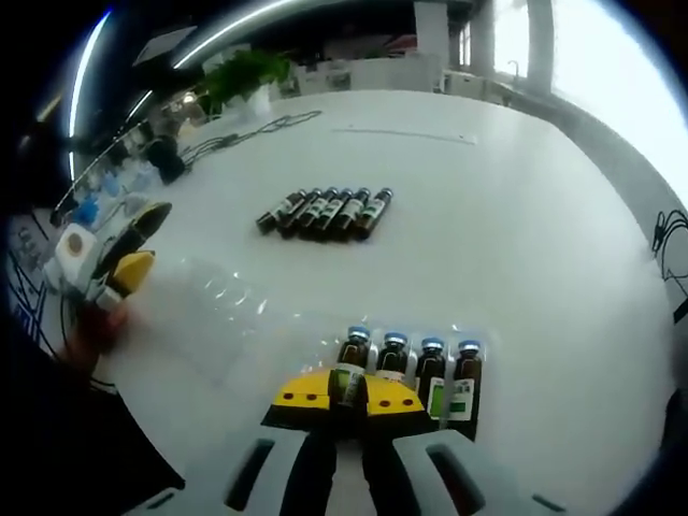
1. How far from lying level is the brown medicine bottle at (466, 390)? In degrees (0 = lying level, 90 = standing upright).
6°
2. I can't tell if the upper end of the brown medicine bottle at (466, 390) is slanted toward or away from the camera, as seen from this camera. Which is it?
away from the camera
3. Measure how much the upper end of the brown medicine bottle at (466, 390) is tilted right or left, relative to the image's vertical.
right by 5°
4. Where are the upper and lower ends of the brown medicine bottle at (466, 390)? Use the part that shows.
(468, 340) and (459, 440)
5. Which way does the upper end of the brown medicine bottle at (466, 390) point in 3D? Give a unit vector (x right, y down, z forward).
(0.30, -0.69, 0.66)
